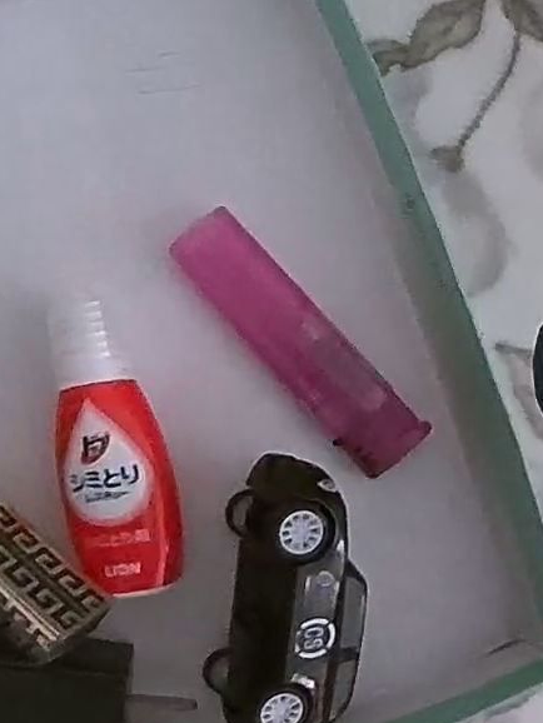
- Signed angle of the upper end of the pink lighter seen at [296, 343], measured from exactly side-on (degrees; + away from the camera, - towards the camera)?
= 3
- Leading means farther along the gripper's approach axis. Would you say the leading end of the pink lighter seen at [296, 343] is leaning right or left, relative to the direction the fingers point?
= left
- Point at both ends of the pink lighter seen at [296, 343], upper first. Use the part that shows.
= [192, 224] and [401, 459]
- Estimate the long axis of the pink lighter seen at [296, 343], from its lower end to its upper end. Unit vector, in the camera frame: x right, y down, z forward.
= (-0.65, -0.76, 0.05)
